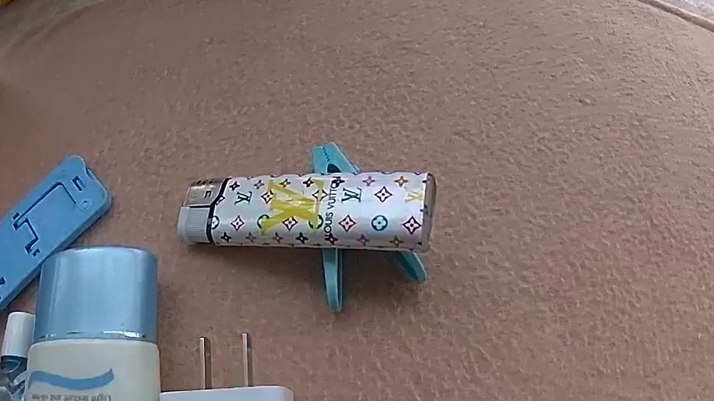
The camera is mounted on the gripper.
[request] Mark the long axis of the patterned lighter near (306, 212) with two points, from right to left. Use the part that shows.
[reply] (435, 213) and (176, 218)
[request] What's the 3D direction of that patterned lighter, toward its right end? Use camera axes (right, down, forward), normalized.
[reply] [0.94, -0.02, -0.34]
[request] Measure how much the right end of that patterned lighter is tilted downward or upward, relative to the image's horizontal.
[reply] up by 1°
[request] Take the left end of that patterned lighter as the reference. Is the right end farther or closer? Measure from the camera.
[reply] closer
